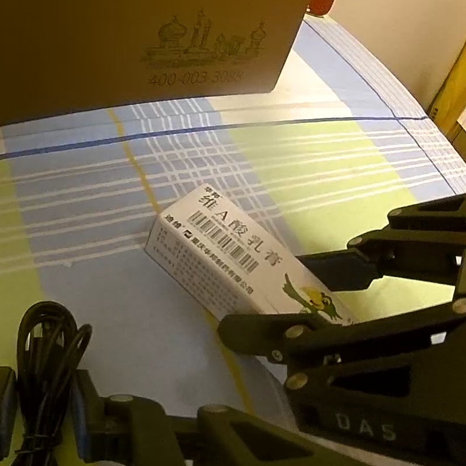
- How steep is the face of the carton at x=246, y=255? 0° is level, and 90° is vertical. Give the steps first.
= Normal (right, down, forward): x=0.35, y=-0.60, z=-0.72
Up: x=0.37, y=-0.57, z=-0.73
Result: 2°
